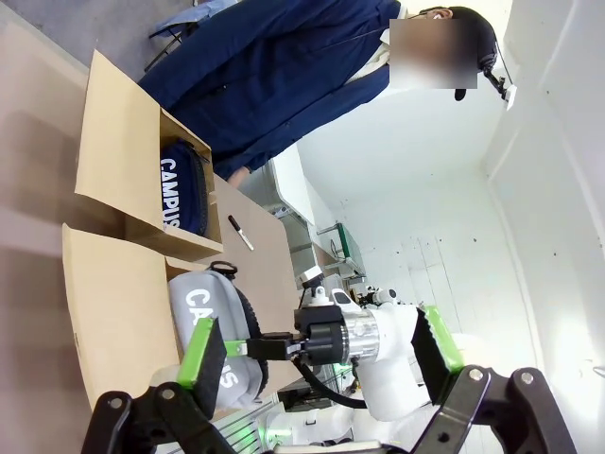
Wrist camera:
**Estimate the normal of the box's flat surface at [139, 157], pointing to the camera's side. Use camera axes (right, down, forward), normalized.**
[0.95, -0.27, -0.13]

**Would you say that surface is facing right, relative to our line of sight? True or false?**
true

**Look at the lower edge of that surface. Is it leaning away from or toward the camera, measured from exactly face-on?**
toward

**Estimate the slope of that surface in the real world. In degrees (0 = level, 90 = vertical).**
6°

